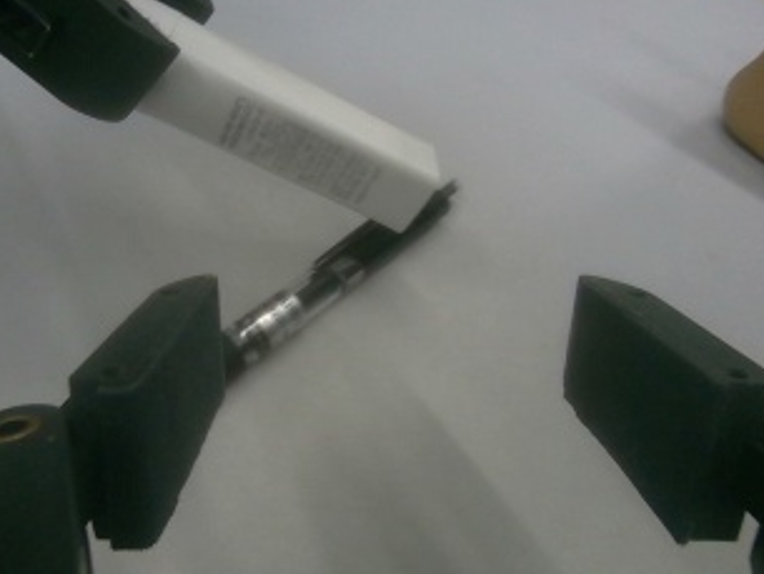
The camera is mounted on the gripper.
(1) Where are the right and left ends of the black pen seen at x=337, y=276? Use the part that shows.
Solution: x=460, y=191 and x=213, y=362
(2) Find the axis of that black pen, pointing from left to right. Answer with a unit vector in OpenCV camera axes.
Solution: [0.66, -0.50, 0.57]
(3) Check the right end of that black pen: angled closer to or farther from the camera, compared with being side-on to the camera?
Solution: Farther.
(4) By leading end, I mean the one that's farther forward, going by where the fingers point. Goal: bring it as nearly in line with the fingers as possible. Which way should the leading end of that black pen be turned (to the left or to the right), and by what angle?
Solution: Turn it left by 46°.
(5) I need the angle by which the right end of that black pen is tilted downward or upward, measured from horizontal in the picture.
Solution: Up by 35°.
